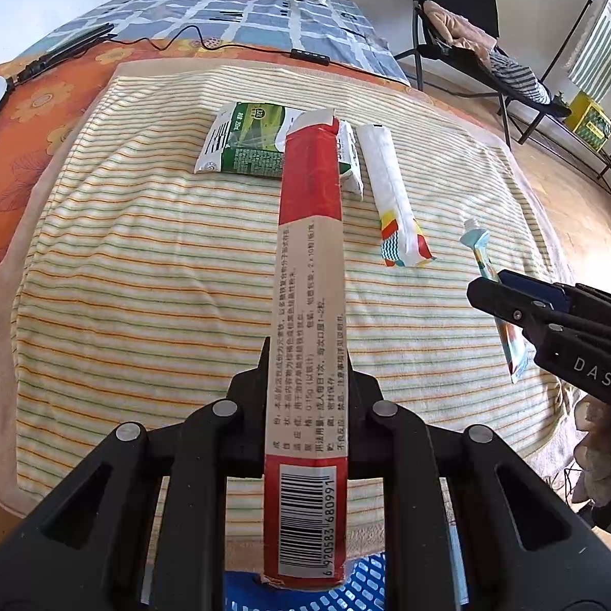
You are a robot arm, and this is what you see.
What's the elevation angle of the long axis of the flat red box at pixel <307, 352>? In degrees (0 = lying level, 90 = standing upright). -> 6°
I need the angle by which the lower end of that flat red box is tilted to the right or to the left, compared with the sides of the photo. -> to the left by 1°
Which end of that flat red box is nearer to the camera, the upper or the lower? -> the lower end
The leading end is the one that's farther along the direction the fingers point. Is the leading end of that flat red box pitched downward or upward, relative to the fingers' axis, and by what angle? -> upward by 51°
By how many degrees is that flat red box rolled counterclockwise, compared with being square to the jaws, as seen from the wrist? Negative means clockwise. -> -2
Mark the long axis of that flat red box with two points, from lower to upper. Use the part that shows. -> <300, 589> and <311, 108>
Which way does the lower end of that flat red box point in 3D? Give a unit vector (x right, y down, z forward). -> (-0.02, 0.96, -0.29)
